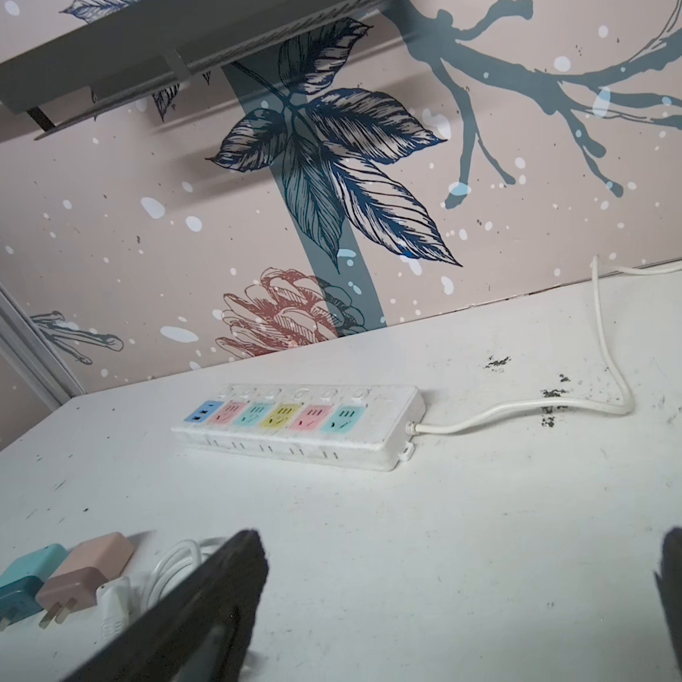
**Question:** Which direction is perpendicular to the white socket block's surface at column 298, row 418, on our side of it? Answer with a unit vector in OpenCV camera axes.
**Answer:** [-0.40, -0.83, -0.40]

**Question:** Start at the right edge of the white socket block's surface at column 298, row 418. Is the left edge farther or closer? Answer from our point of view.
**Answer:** Farther.

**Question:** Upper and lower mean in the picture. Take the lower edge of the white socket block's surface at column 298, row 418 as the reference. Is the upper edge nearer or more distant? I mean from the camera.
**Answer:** More distant.

